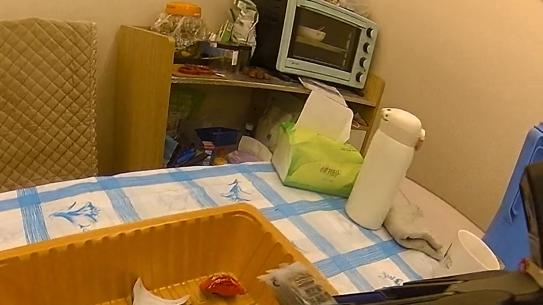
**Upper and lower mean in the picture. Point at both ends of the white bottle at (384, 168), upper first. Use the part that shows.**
(406, 111) and (359, 225)

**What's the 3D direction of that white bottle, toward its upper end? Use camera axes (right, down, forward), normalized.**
(0.26, -0.90, -0.36)

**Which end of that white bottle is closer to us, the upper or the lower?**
upper

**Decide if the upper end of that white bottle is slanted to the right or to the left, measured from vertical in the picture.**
right

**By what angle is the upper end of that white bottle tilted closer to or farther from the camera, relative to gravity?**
0°

